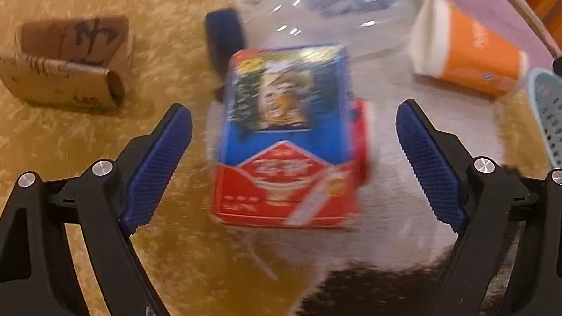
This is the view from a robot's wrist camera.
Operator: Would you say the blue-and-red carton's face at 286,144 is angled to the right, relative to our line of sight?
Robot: no
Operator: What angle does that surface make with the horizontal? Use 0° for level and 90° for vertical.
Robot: 25 deg
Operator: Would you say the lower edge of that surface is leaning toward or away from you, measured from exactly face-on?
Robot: toward me
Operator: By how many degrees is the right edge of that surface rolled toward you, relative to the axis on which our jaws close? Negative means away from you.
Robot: 9
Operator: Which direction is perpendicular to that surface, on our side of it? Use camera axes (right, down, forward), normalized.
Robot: x=-0.19, y=-0.30, z=-0.93
